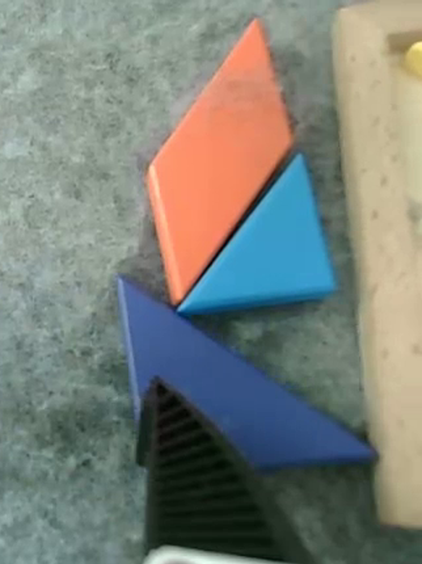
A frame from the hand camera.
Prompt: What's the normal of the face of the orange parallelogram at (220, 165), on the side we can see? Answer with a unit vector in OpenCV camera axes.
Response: (0.06, -0.28, -0.96)

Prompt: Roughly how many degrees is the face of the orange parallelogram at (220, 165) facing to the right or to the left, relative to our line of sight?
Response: Right by 4°

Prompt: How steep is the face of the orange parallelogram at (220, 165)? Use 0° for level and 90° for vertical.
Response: 2°

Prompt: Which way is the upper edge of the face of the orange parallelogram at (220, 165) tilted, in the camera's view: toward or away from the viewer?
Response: Away

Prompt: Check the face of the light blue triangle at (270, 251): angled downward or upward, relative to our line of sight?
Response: Up

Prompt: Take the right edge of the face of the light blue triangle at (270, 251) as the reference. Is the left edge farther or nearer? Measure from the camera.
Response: Nearer

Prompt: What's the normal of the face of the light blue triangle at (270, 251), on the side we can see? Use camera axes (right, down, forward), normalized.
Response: (0.09, -0.29, -0.95)

